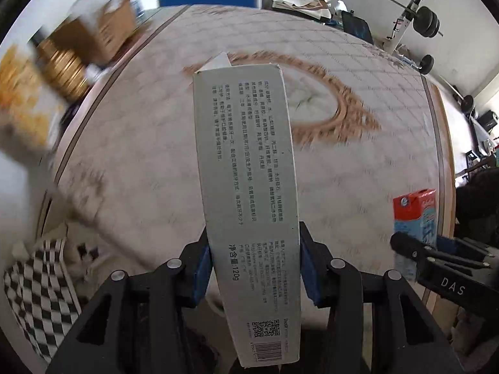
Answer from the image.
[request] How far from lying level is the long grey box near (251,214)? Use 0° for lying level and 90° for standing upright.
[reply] 19 deg
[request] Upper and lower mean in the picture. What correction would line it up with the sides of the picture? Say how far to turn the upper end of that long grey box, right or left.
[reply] turn it right by 6 deg
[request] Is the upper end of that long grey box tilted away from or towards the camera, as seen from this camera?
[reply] towards
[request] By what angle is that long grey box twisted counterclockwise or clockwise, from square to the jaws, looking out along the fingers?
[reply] counterclockwise by 6 deg
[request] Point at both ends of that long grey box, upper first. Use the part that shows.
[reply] (237,60) and (269,366)
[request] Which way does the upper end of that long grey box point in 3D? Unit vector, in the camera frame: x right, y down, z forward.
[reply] [-0.10, -0.99, -0.08]
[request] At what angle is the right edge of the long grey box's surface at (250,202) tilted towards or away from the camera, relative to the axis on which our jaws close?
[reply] away by 1 deg
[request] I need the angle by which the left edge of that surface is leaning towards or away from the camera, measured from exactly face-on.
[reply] towards by 1 deg
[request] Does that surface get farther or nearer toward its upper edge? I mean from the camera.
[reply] nearer
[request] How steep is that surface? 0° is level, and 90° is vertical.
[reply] 18 deg
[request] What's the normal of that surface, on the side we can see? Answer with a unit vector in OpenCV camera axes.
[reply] [0.00, 0.08, -1.00]
